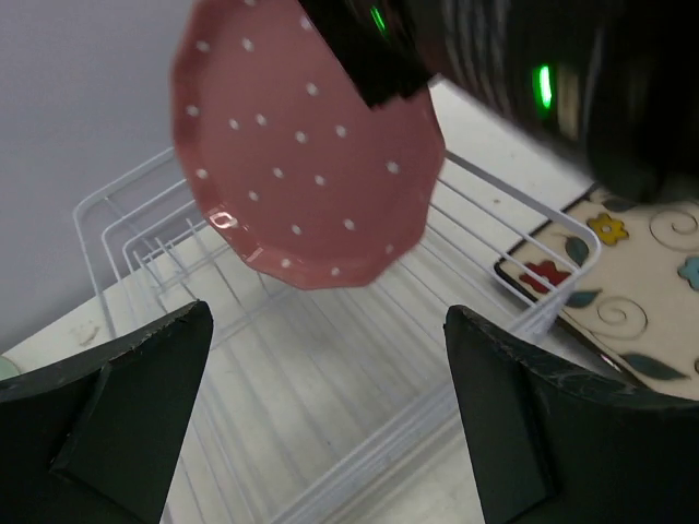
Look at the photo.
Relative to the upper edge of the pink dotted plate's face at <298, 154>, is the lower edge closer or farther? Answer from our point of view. farther
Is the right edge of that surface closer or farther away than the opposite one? closer
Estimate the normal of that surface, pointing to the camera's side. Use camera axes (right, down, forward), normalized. x=-0.44, y=0.40, z=-0.80
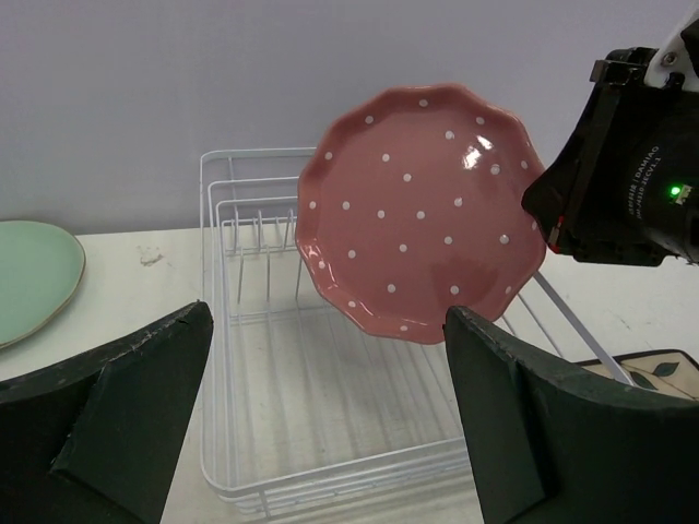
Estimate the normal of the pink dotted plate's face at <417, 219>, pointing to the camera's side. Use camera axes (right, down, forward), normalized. x=-0.34, y=-0.04, z=-0.94
